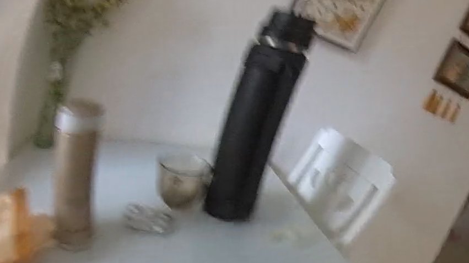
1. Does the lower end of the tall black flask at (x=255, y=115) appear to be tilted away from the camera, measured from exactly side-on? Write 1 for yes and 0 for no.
1
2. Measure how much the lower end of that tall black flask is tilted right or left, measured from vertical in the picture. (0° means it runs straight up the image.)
left by 18 deg
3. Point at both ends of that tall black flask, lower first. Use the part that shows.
(x=227, y=220) and (x=295, y=14)
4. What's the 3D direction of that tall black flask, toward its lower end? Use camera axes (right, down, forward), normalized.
[-0.24, 0.95, 0.19]
